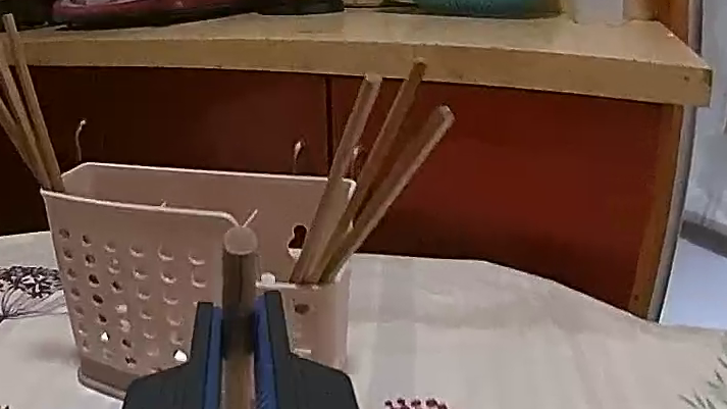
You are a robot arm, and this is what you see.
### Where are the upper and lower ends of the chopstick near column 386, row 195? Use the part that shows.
column 448, row 107 and column 321, row 281

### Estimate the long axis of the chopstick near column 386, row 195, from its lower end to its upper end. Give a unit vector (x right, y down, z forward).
(0.45, -0.63, -0.63)

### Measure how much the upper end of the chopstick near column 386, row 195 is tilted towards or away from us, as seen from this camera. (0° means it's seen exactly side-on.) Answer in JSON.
{"direction": "towards", "degrees": 38}

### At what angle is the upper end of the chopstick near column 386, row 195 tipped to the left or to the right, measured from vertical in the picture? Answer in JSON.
{"direction": "right", "degrees": 36}

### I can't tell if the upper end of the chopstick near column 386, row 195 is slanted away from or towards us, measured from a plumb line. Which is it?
towards

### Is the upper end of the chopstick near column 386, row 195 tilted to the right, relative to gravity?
yep

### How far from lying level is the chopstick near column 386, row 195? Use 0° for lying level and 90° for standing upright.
55°

